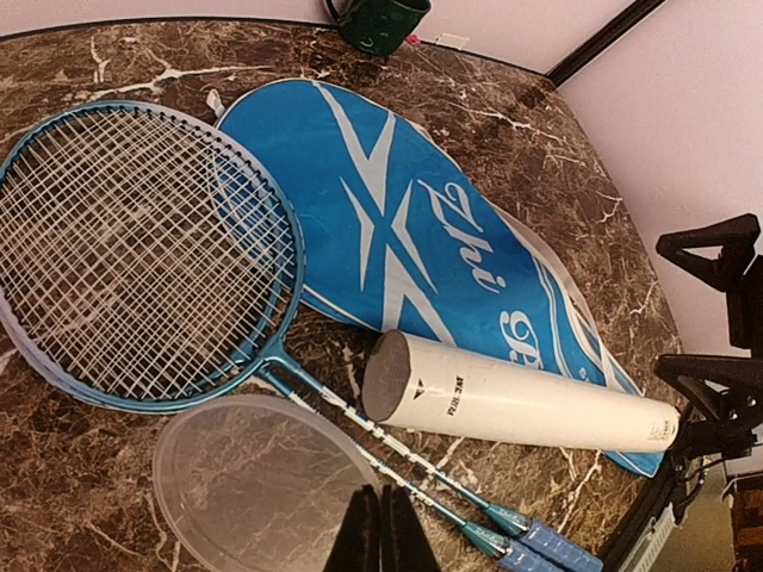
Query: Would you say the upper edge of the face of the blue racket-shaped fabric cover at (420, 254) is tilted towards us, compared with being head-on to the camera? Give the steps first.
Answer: Normal (right, down, forward): x=0.44, y=-0.38, z=-0.82
Result: No
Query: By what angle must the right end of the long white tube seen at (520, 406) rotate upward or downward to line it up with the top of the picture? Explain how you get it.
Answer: Ends: right (677, 430); left (365, 373)
Result: Turn it up by 10°
